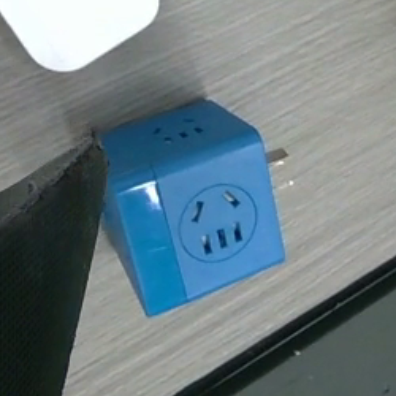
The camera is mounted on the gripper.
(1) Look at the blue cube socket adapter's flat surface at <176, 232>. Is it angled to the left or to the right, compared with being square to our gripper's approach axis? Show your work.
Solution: Normal (right, down, forward): (0.31, 0.34, -0.88)
Fingers: (0.06, -0.88, 0.48)
Result: To the right.
